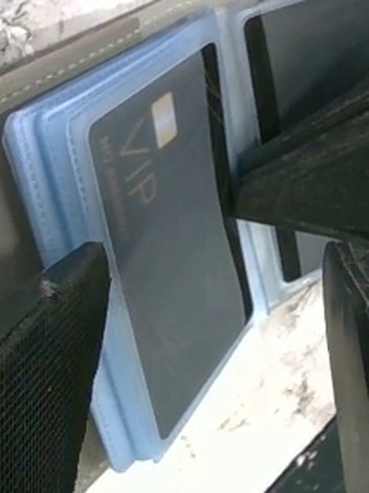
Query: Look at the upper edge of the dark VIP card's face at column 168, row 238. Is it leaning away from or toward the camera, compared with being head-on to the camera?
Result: toward the camera
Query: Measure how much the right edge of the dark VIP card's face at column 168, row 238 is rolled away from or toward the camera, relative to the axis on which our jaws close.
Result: away from the camera by 60°
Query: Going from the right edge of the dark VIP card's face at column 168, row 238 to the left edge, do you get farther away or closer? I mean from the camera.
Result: closer
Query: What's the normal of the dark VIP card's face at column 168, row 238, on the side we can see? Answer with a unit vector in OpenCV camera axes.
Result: [0.83, 0.14, -0.54]
